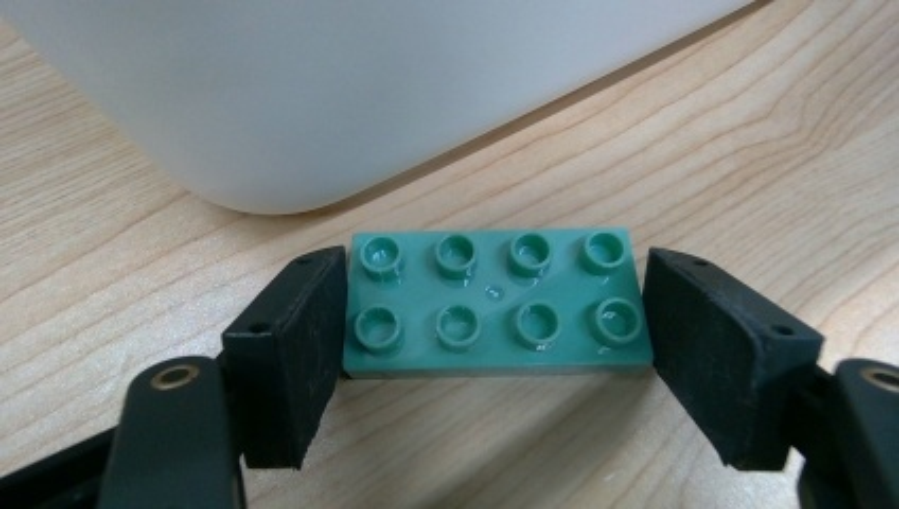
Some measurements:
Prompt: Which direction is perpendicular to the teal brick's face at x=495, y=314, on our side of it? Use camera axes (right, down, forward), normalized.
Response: x=-0.01, y=-0.43, z=-0.91

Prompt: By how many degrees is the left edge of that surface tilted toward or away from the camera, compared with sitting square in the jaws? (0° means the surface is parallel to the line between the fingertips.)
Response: 0°

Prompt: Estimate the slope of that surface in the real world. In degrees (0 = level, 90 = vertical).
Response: 1°

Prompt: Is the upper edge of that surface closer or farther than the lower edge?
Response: farther

